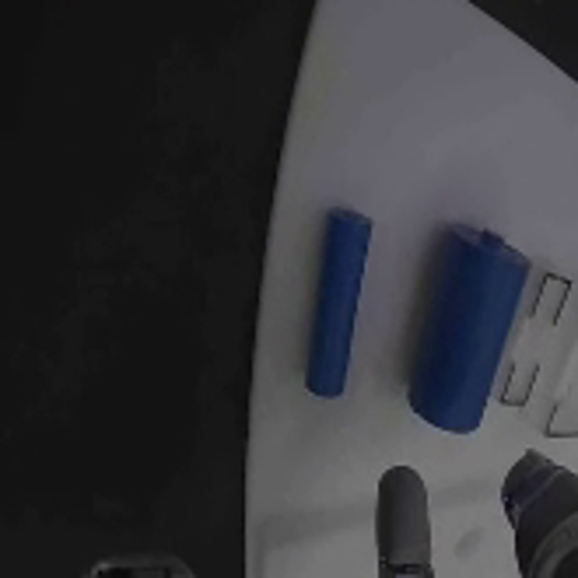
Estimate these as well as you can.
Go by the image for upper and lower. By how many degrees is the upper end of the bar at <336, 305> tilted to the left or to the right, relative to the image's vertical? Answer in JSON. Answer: {"direction": "right", "degrees": 9}
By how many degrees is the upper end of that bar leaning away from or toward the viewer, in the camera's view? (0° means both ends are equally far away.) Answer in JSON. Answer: {"direction": "toward", "degrees": 19}
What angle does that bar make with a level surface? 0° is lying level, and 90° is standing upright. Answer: 1°
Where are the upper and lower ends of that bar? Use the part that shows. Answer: <351, 212> and <323, 397>
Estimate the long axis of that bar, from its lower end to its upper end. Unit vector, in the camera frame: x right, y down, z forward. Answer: [0.12, -0.94, -0.31]
